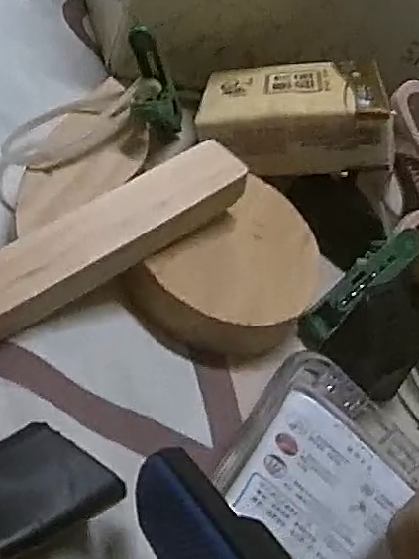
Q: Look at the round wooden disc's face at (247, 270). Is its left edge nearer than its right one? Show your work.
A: Normal (right, down, forward): x=0.36, y=-0.59, z=-0.72
Result: yes
